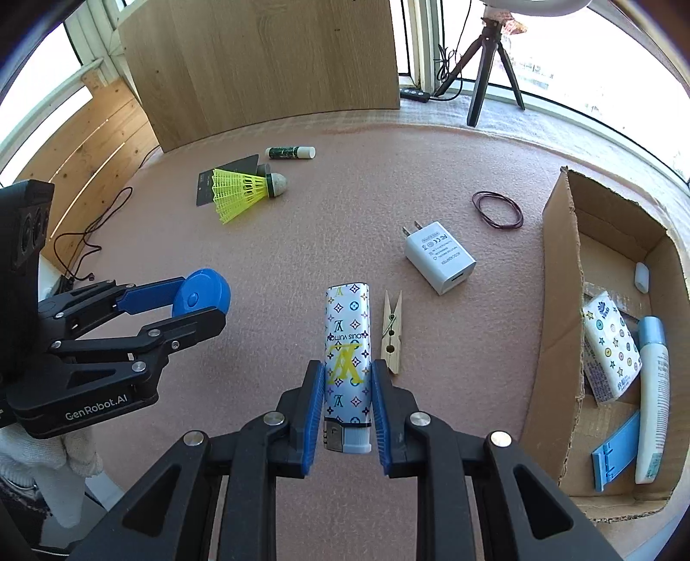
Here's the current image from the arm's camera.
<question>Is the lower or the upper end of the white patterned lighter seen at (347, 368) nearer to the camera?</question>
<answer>The lower end</answer>
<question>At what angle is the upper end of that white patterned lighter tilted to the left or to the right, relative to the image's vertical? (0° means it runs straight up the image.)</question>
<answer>0 deg</answer>
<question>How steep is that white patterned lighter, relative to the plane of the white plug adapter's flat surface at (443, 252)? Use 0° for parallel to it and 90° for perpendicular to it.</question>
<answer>4 deg</answer>
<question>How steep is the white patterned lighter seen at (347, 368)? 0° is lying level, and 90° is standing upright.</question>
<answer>4 deg</answer>
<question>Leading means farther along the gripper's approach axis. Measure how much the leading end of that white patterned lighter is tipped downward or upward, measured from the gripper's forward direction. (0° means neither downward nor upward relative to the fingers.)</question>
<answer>Upward by 53 deg</answer>
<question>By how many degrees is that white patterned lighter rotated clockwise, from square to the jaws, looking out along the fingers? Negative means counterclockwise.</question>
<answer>-1</answer>
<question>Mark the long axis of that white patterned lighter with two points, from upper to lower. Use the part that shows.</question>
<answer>(346, 282) and (347, 453)</answer>
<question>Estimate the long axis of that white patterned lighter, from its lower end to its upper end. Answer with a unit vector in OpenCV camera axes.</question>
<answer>[-0.01, -0.89, 0.45]</answer>
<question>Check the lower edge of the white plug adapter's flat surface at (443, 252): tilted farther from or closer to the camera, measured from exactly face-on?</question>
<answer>Closer to the camera</answer>
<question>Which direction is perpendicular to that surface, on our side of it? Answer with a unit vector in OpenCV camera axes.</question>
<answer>[-0.17, -0.50, -0.85]</answer>
